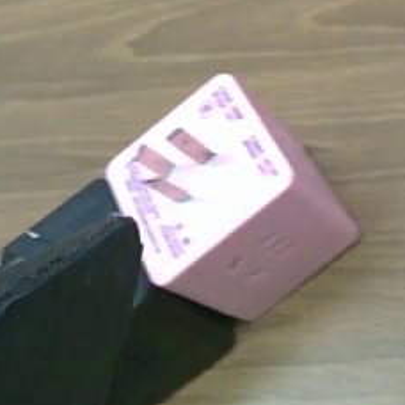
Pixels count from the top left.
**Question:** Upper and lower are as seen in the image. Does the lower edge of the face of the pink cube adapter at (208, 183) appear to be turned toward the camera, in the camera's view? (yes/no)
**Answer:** Yes.

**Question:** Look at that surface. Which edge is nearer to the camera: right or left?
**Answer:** Right.

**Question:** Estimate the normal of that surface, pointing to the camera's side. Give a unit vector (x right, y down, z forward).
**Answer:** (-0.55, -0.35, -0.76)

